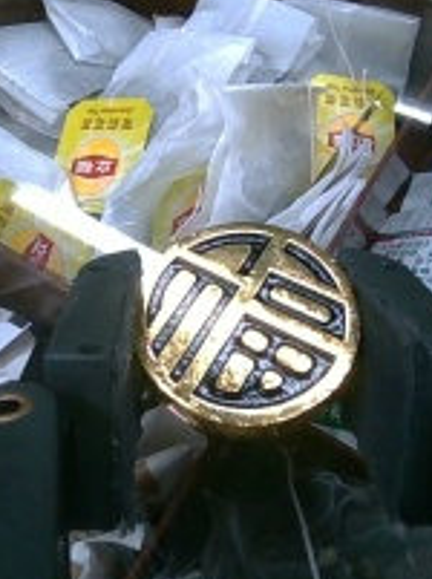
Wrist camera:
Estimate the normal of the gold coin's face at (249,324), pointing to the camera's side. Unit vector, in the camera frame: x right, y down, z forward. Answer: (-0.02, -0.46, -0.89)
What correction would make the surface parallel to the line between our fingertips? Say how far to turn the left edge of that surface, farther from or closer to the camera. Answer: turn it closer to the camera by 4 degrees
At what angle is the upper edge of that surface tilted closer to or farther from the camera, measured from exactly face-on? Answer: farther by 24 degrees
